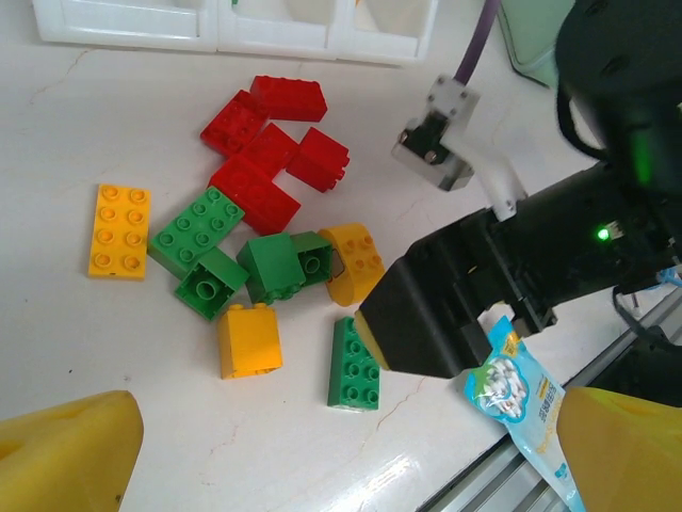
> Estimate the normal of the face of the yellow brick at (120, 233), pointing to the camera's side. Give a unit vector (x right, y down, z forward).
x=0.46, y=-0.36, z=-0.81
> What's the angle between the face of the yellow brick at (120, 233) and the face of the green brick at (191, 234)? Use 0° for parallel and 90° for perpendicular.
1 degree
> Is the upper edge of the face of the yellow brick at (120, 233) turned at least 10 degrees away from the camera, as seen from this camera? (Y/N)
Y
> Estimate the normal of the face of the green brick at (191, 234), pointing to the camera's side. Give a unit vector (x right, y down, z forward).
x=0.46, y=-0.35, z=-0.82
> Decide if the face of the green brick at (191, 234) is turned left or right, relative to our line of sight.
right
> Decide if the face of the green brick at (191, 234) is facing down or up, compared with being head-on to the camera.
up
